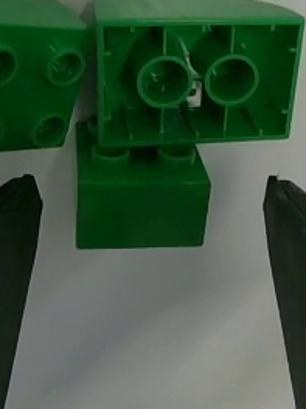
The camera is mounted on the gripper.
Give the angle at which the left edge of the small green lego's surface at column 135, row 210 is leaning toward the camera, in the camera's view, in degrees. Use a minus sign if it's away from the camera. 7
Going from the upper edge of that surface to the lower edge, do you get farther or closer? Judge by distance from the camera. farther
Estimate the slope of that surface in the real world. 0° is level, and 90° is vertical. 2°
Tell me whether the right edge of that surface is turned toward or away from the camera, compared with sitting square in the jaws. away from the camera
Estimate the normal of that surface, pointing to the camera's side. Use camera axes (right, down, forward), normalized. [0.12, 0.59, -0.80]
